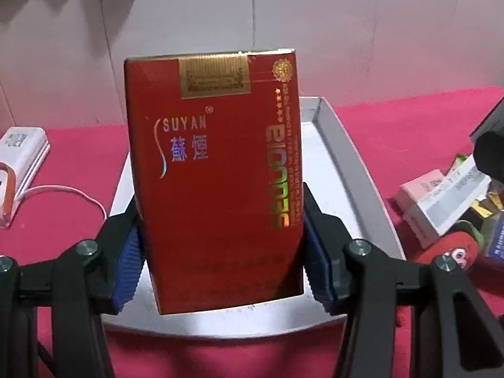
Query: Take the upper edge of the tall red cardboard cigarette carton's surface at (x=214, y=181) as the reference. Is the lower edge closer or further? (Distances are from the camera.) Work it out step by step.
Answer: Normal (right, down, forward): [0.20, 0.25, -0.95]
Result: further
